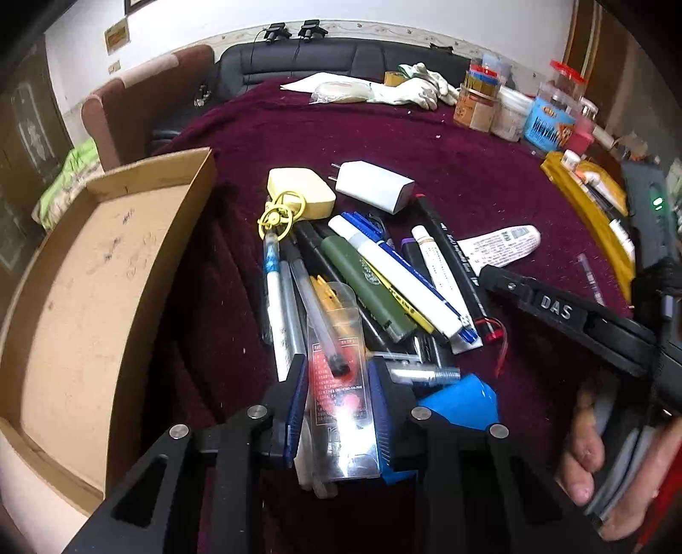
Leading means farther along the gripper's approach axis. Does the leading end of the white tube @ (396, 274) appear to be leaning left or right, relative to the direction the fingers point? left
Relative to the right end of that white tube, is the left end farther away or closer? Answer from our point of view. farther away
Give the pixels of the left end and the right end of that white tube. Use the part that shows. (332, 217) and (457, 333)
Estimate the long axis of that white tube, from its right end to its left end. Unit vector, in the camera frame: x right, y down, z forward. x=-0.55, y=-0.61, z=0.57
